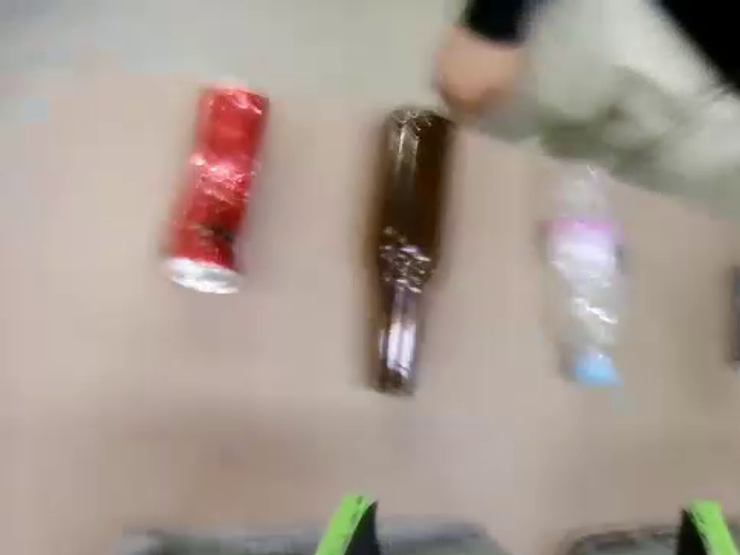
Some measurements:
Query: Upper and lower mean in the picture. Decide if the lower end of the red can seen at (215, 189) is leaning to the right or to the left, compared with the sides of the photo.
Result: Left
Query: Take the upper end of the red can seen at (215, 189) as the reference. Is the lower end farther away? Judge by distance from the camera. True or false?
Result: False
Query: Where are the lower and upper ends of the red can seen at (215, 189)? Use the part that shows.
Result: (198, 291) and (239, 88)
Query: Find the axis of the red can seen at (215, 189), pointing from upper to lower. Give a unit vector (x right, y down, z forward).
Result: x=-0.10, y=0.97, z=-0.21
